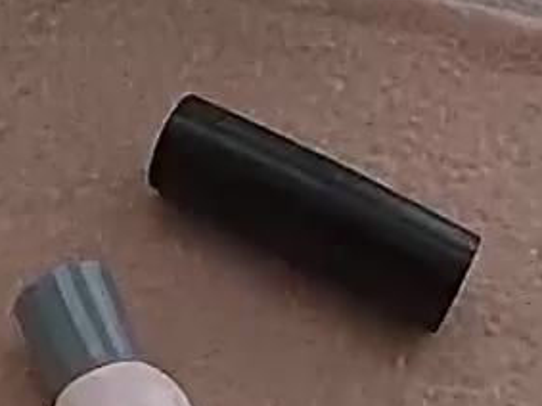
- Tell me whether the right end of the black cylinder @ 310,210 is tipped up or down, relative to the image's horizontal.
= down
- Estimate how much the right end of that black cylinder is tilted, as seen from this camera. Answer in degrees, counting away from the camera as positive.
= -6
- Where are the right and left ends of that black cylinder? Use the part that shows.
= 459,288 and 159,135
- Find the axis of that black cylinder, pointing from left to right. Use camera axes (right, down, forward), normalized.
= x=0.89, y=0.43, z=-0.14
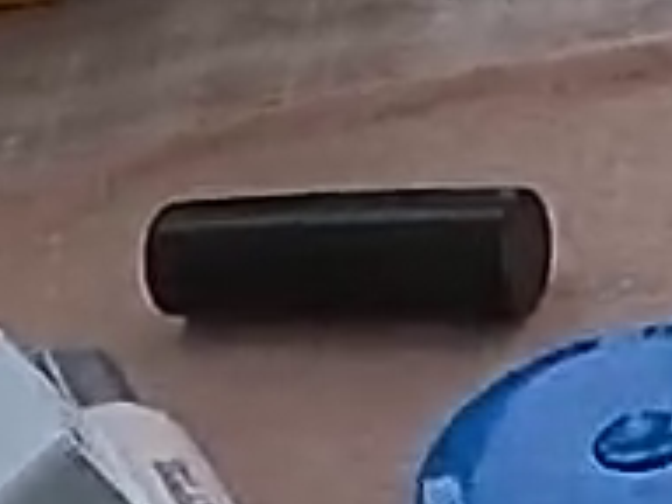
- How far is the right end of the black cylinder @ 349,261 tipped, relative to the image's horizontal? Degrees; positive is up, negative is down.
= 2
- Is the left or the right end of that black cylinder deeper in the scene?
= the left end
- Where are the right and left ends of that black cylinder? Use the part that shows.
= 554,258 and 145,270
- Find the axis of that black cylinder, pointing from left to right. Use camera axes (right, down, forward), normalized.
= x=0.88, y=-0.02, z=-0.47
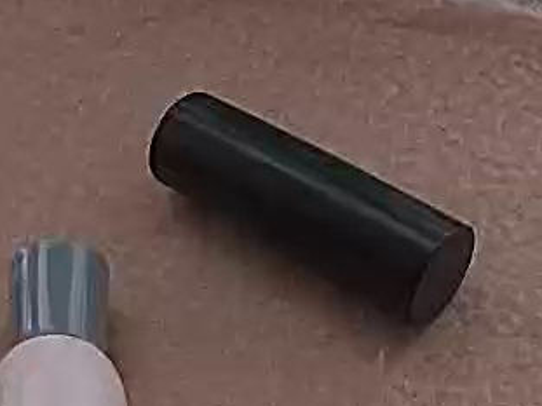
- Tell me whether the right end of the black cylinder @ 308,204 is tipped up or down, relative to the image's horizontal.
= down
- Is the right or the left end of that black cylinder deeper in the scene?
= the left end
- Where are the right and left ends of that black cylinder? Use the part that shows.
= 459,291 and 158,119
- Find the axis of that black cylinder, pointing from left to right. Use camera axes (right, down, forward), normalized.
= x=0.75, y=0.44, z=-0.49
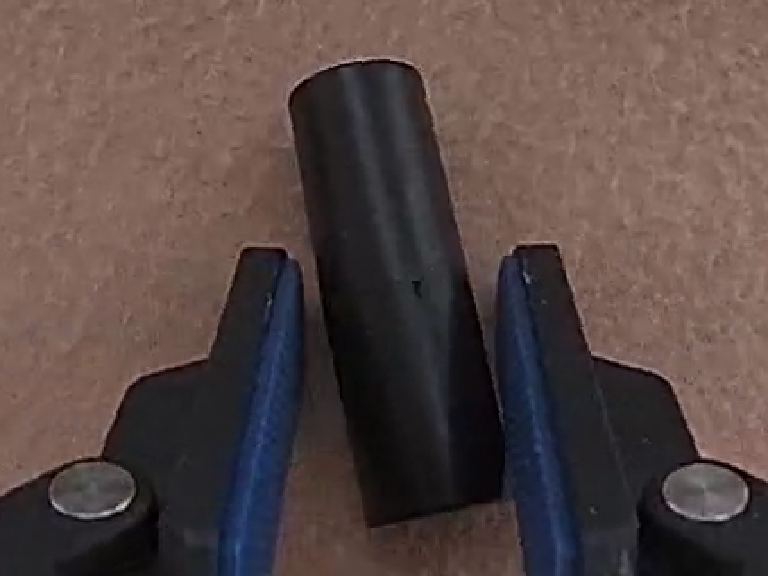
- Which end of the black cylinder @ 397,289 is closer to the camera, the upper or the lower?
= the lower end
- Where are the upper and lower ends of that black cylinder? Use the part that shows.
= 359,61 and 435,516
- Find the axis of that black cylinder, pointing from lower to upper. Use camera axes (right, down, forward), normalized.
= x=-0.16, y=-0.97, z=0.16
